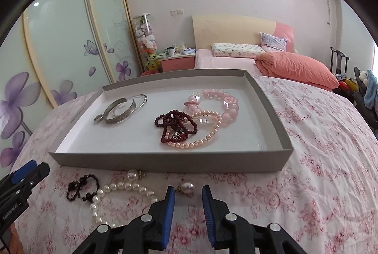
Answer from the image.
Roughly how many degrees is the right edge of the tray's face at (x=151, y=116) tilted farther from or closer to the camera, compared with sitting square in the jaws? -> closer by 7 degrees
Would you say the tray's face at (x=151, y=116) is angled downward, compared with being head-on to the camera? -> no
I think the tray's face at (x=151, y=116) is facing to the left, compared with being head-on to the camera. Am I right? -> yes
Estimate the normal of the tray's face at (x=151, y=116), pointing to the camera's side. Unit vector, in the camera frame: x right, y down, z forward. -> x=-0.12, y=-0.74, z=-0.66
